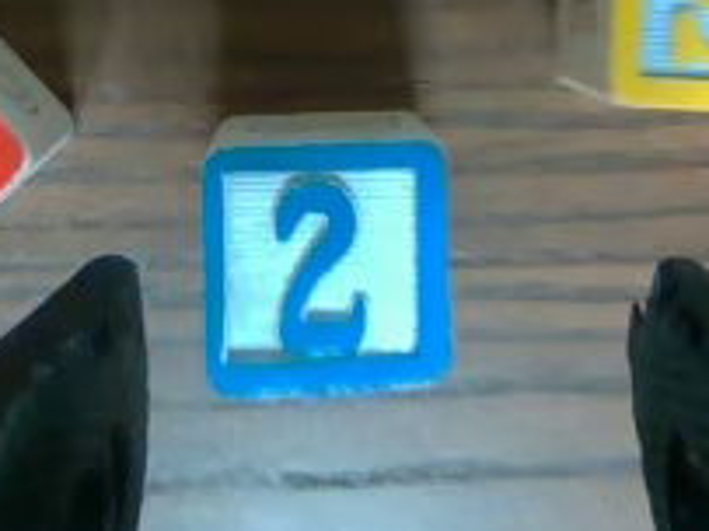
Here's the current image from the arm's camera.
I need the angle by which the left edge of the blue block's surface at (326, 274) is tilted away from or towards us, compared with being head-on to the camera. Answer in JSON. {"direction": "towards", "degrees": 2}
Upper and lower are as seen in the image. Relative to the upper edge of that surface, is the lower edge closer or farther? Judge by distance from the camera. farther
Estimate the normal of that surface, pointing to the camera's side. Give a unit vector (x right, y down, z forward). x=0.05, y=0.25, z=-0.97
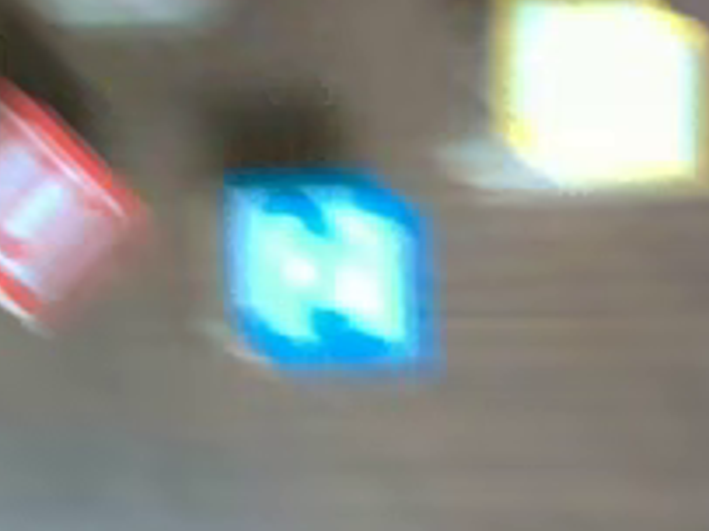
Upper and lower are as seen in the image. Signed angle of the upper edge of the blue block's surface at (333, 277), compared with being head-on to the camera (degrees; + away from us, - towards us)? 0
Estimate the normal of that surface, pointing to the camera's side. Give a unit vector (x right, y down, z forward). x=0.34, y=-0.01, z=-0.94
